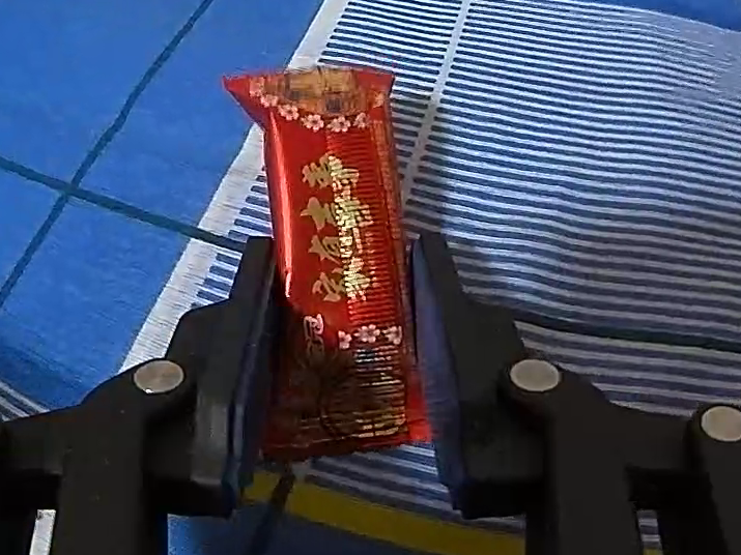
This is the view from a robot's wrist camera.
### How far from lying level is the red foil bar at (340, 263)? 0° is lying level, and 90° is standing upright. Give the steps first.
Ends: upper (319, 68); lower (362, 456)
Axis, lower to upper (right, down, forward): [-0.12, -0.97, 0.20]
Up: [-0.05, -0.45, -0.89]
Result: 16 degrees

